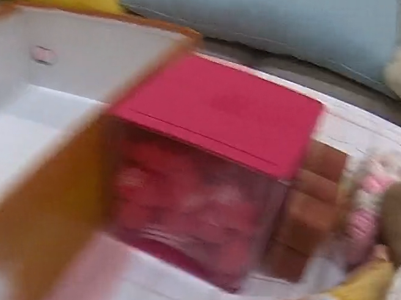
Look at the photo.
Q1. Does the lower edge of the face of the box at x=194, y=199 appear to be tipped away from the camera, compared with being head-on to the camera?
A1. Yes.

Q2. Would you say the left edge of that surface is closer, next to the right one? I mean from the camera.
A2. No.

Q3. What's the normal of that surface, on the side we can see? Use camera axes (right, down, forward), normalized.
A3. [-0.42, 0.40, -0.82]

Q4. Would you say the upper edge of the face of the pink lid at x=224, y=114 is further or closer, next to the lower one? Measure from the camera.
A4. Further.

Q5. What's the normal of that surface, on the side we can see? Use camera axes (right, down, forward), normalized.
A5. [0.14, -0.79, -0.60]

